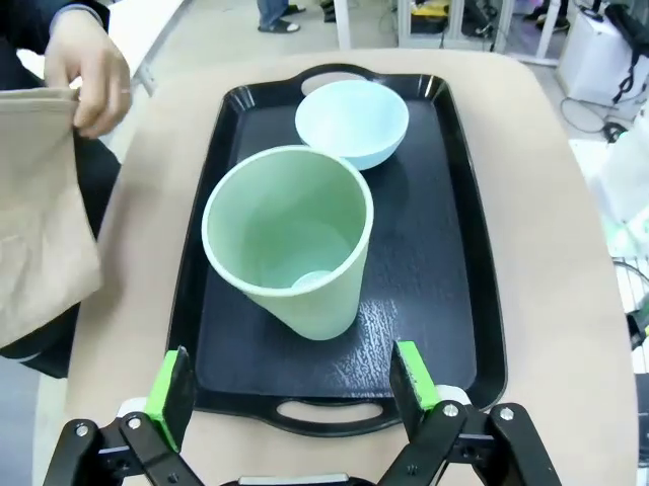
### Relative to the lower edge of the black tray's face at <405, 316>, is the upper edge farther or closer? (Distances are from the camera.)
farther

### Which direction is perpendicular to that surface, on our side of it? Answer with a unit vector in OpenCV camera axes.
(-0.10, -0.46, -0.88)

